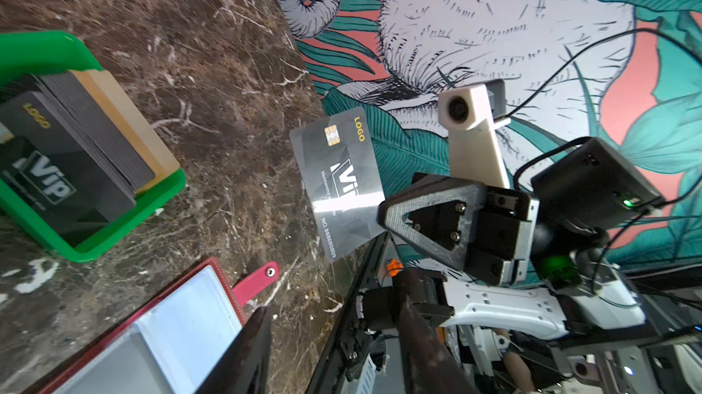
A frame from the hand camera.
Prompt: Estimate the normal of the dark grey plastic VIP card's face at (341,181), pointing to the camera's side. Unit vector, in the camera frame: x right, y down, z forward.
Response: x=0.47, y=0.18, z=-0.86

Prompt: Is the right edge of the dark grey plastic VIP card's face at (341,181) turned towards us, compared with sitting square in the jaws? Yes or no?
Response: no

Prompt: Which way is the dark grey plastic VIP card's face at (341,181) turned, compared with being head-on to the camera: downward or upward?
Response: down

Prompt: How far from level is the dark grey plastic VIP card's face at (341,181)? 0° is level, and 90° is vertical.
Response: 45 degrees

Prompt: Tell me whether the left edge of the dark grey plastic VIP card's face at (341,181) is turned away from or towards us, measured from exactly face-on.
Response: towards

